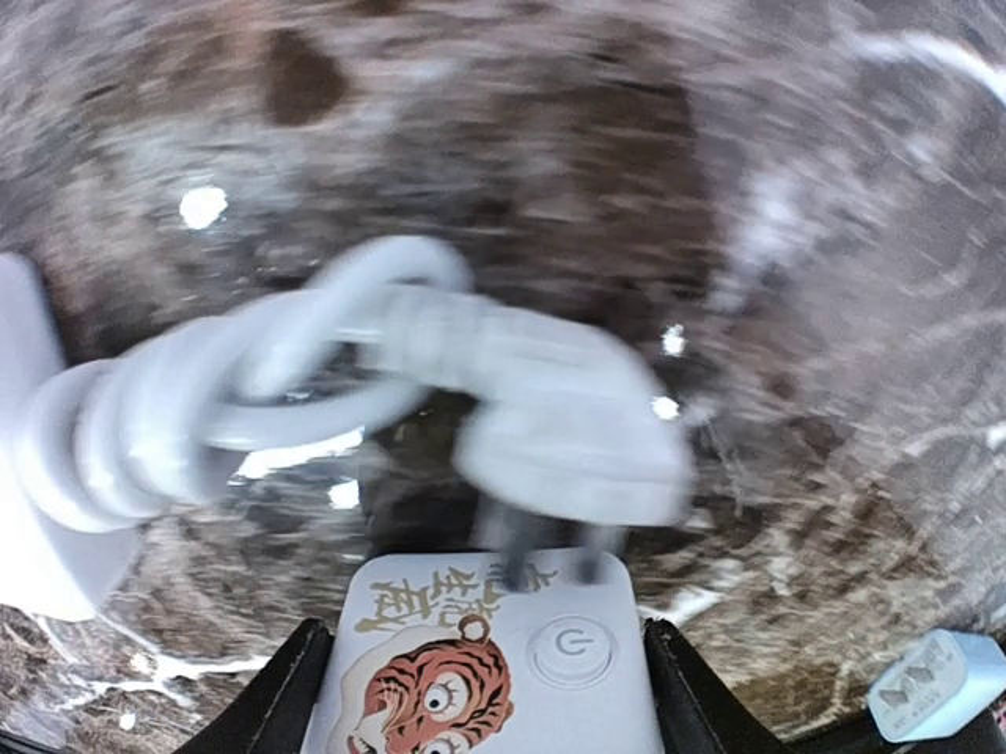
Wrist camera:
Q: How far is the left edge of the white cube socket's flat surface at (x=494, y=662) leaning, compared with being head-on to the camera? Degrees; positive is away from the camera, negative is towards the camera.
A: 1
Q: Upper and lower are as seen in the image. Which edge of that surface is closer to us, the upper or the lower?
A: The lower edge.
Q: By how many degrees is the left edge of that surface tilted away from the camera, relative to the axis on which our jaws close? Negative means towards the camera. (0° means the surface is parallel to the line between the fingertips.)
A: 1
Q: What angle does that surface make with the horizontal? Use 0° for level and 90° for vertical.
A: 76°.
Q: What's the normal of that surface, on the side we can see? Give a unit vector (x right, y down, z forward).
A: x=-0.01, y=-0.77, z=-0.64
